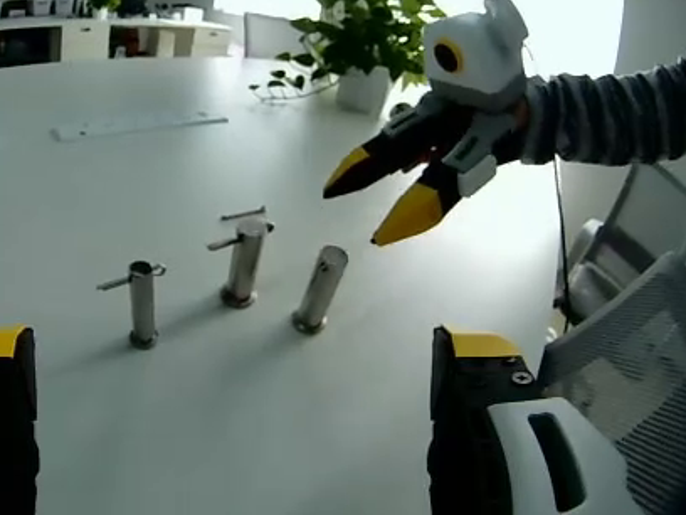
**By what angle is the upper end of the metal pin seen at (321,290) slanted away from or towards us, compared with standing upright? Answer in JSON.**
{"direction": "none", "degrees": 0}

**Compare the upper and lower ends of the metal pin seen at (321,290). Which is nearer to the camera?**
Upper.

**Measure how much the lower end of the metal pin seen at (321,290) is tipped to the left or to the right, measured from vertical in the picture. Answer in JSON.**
{"direction": "left", "degrees": 21}

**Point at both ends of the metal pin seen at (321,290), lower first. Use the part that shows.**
(303,333) and (337,246)

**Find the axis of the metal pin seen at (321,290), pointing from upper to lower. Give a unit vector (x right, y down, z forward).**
(-0.29, 0.78, 0.56)

